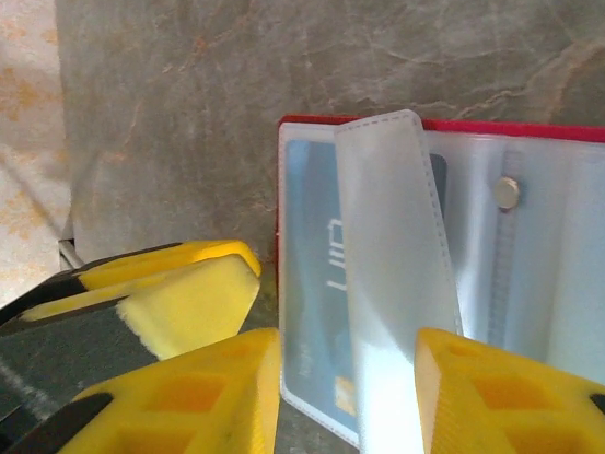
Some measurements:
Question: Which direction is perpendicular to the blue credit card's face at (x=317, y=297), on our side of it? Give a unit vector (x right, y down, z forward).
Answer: (-0.77, 0.17, -0.62)

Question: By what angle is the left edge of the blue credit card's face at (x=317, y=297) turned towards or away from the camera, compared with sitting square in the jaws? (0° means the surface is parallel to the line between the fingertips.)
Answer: Away by 44 degrees

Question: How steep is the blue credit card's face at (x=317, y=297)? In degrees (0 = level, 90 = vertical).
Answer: 2 degrees

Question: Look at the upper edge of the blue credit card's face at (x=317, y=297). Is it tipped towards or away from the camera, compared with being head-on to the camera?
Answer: Towards

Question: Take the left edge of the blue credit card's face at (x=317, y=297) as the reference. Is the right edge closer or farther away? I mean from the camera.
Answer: Closer

